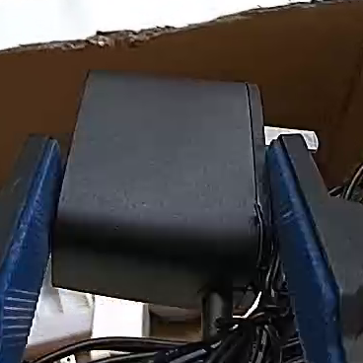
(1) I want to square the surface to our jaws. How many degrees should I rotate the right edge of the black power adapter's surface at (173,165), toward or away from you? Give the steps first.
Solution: Normal (right, down, forward): (0.10, -0.61, -0.79)
Line between the fingertips: (1.00, 0.00, 0.04)
Result: Turn it toward me by 4 deg
